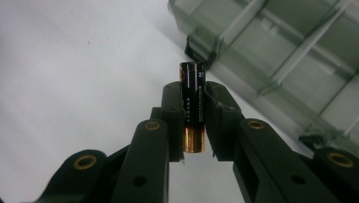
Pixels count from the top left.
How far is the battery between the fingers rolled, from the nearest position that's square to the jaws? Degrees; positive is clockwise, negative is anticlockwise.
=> -4
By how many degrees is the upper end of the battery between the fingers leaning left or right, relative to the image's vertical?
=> left by 3 degrees
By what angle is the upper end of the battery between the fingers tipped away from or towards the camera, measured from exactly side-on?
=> towards by 6 degrees
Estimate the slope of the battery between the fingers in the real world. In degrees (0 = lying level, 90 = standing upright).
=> 11 degrees
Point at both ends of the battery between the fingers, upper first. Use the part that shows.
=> x=190, y=62 and x=196, y=152
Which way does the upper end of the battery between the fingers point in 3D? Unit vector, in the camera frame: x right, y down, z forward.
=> x=-0.06, y=-1.00, z=-0.06
